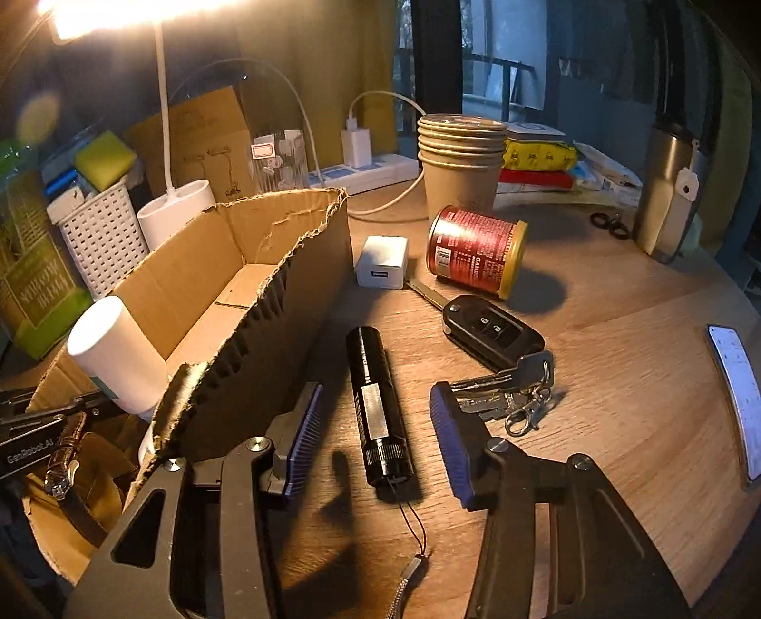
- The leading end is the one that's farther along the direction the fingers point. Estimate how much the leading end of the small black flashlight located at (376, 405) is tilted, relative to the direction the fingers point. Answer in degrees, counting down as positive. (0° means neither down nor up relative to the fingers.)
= -28
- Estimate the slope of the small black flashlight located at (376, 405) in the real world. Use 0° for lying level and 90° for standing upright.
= 1 degree
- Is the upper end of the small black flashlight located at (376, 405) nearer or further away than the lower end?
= Further away
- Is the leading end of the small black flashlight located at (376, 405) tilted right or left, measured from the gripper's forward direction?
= Left
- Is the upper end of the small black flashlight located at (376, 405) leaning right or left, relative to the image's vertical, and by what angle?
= 12 degrees left
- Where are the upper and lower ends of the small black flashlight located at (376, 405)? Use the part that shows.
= (360, 326) and (393, 484)
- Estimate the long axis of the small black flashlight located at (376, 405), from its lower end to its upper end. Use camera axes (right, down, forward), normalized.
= [-0.18, -0.66, 0.72]
